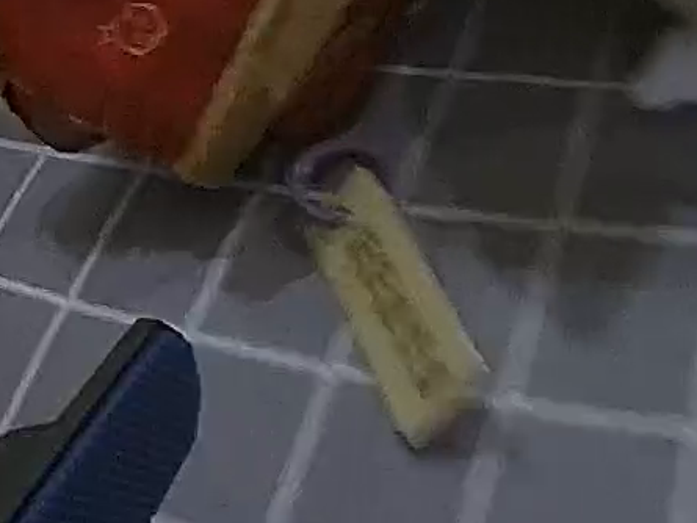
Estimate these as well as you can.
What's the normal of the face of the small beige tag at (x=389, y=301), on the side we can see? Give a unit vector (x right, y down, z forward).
x=-0.36, y=-0.56, z=-0.74
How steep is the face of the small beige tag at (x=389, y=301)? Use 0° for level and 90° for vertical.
4°.
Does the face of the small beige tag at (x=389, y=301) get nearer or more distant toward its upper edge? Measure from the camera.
More distant.
